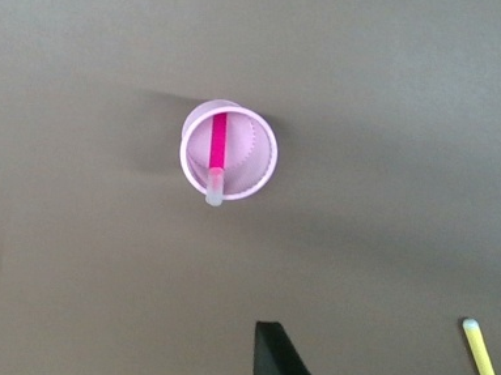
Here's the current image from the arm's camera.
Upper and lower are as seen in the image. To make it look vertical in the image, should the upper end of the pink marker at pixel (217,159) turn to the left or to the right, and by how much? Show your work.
Ends: upper (220,112); lower (214,205)
Result: Turn it 4° left.
